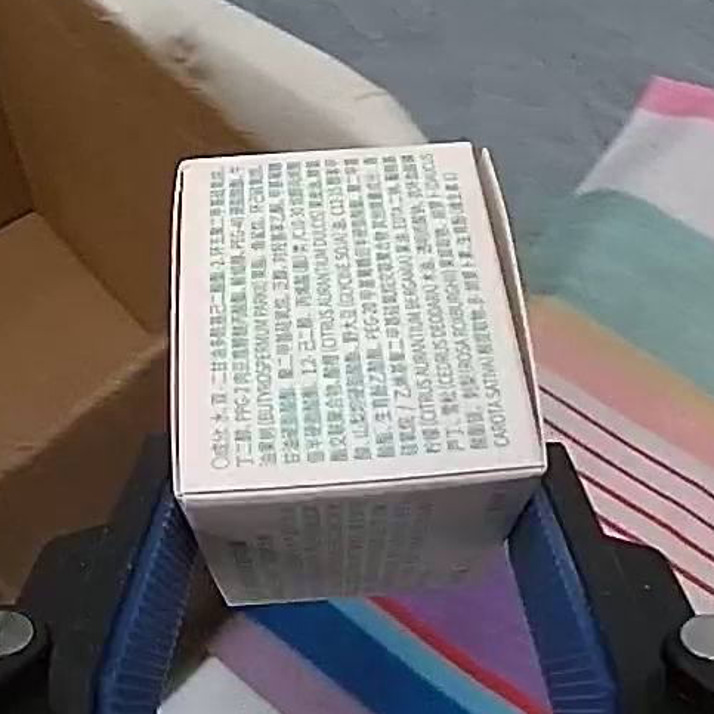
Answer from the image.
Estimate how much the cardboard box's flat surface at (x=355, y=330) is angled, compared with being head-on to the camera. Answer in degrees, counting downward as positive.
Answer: -29
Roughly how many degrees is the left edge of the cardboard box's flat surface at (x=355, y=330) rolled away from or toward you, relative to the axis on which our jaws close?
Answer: 0 degrees.
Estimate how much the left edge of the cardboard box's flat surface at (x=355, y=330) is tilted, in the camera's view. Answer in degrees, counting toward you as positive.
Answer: 1
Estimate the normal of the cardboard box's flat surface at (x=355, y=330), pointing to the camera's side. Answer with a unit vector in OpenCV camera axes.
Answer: [0.01, -0.46, -0.89]
